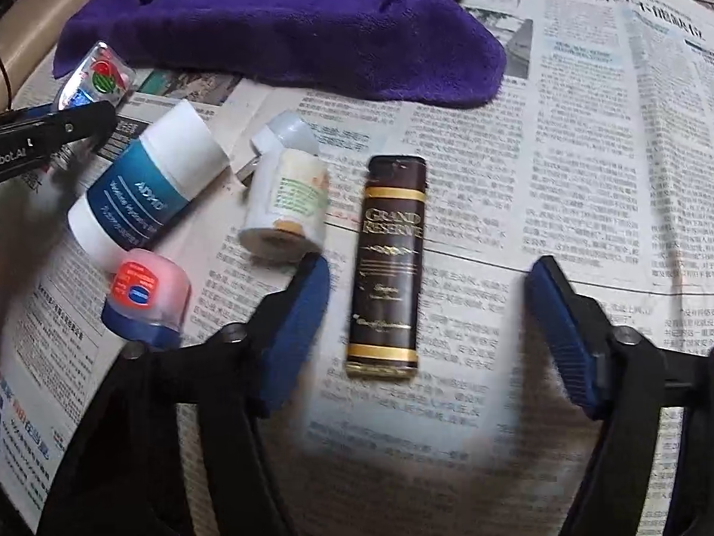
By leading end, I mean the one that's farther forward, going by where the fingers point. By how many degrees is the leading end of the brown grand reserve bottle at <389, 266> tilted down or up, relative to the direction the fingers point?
42° up.
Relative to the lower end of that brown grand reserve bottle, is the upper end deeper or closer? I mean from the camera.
Deeper.
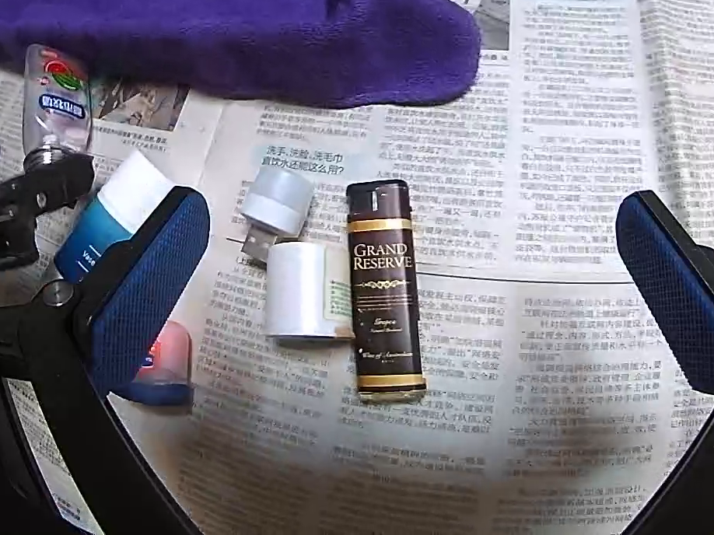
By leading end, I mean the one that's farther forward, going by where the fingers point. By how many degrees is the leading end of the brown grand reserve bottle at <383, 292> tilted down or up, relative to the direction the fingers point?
40° up.
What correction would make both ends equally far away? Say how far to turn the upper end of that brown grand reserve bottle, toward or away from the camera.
Turn it 7° toward the camera.
